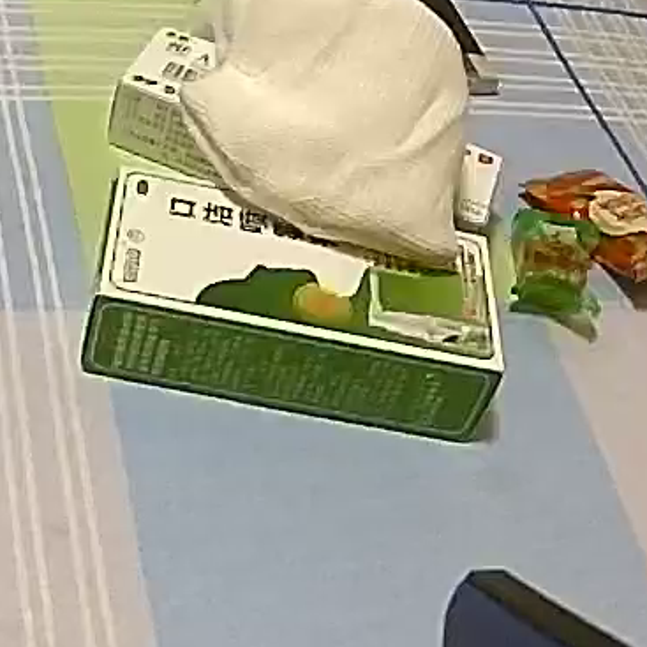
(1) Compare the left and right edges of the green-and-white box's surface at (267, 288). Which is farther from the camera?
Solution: The right edge
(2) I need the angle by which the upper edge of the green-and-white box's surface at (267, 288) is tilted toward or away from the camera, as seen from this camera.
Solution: Away from the camera by 44°
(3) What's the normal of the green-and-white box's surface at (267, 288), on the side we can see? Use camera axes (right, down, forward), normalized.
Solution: (0.27, -0.65, -0.71)
